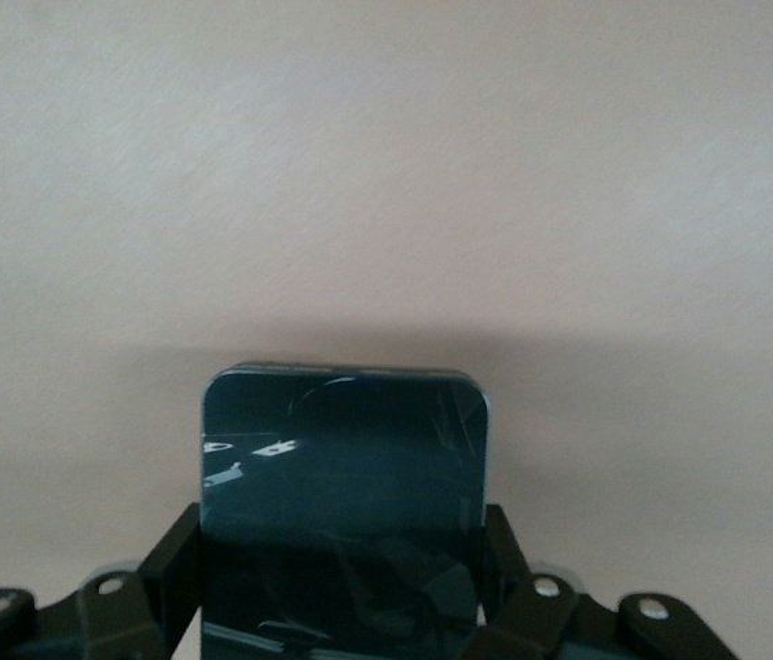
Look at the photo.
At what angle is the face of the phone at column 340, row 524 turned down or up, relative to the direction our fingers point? 4° up
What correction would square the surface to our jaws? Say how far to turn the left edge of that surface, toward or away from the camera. turn it 1° away from the camera
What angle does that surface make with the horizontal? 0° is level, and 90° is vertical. 7°
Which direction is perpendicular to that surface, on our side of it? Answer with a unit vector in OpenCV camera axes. (0.03, 0.04, -1.00)
